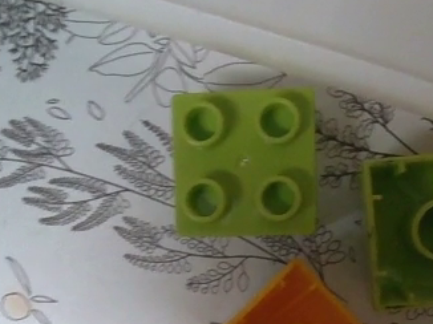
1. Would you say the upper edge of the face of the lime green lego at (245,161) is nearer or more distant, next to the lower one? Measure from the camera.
more distant
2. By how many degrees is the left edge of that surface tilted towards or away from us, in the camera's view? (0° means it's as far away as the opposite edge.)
6 deg away
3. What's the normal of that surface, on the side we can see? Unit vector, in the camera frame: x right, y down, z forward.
(-0.16, -0.14, -0.98)
